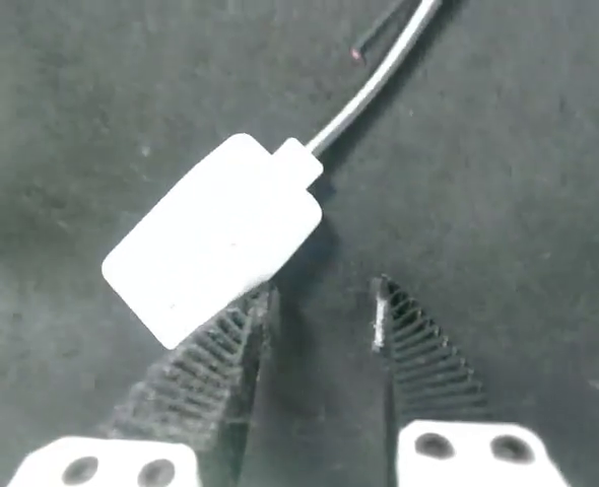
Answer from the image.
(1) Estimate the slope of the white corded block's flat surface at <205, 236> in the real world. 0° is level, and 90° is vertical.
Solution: 3°
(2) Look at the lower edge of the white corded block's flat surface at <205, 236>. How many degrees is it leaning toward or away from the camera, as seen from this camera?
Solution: away by 1°
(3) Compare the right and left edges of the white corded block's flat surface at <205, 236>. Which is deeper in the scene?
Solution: left
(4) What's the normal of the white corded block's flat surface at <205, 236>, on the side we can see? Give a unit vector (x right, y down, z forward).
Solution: [-0.14, 0.04, -0.99]
